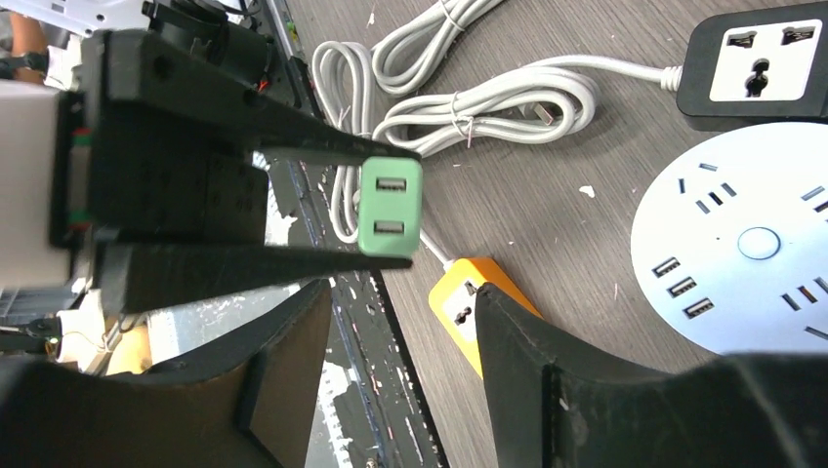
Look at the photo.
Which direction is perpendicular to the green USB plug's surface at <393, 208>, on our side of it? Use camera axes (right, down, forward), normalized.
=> (0.02, 0.01, -1.00)
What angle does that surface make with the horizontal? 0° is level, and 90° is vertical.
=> 42 degrees
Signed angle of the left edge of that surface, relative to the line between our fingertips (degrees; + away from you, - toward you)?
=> 0
